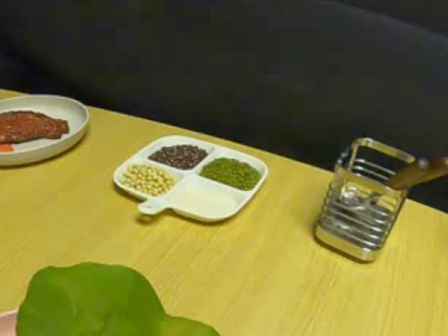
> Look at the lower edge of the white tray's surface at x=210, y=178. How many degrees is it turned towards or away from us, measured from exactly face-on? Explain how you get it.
Normal (right, down, forward): x=0.07, y=-0.84, z=-0.54
Result: Towards by 56 deg
